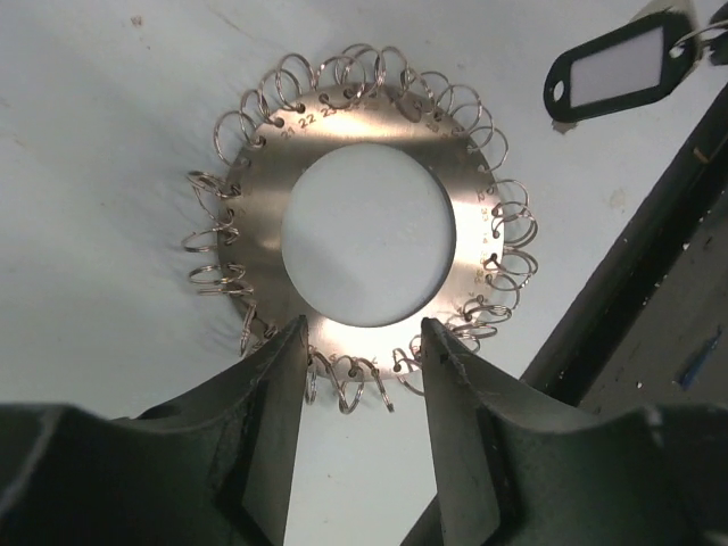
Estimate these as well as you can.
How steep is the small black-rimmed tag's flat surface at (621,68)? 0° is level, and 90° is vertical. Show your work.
Normal (right, down, forward): [-0.92, 0.20, -0.33]
Up: [0.29, 0.07, -0.95]
Result: 87°
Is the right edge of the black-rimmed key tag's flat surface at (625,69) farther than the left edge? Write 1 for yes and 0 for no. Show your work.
Normal (right, down, forward): [-0.92, 0.20, -0.32]
Result: 0
